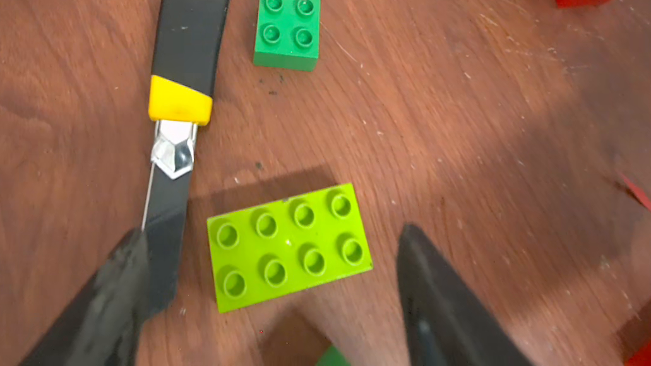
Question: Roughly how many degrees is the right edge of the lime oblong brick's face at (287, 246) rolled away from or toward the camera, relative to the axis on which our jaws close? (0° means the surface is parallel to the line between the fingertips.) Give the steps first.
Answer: Normal (right, down, forward): x=0.18, y=-0.12, z=-0.98
Line between the fingertips: x=0.99, y=-0.02, z=0.10
Result: 5° away from the camera.

